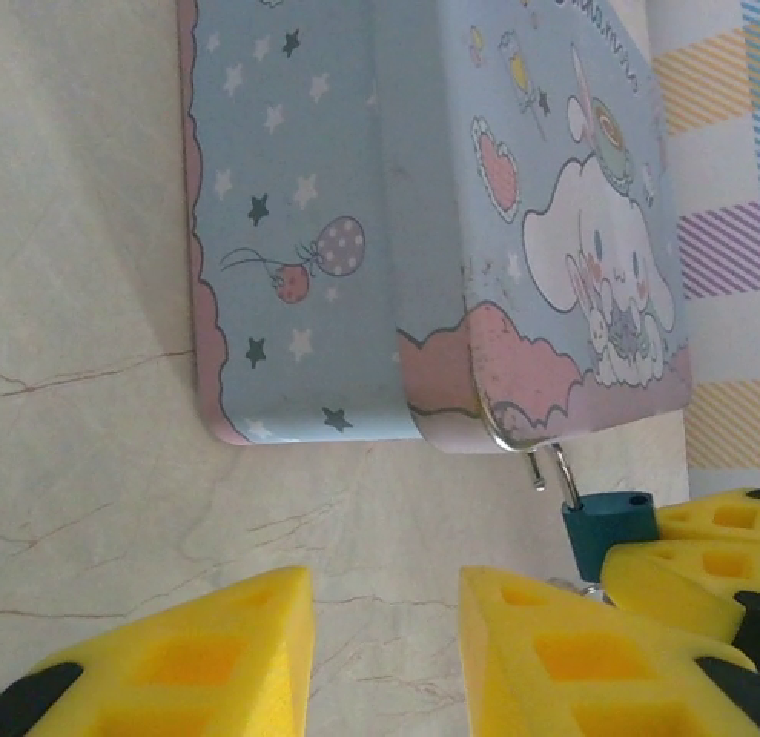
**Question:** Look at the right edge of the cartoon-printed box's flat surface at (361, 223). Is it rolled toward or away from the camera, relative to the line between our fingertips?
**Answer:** Toward.

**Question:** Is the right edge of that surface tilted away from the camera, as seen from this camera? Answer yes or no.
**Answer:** No.

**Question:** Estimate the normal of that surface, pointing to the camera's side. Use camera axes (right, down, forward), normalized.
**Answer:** (-0.58, -0.01, -0.81)

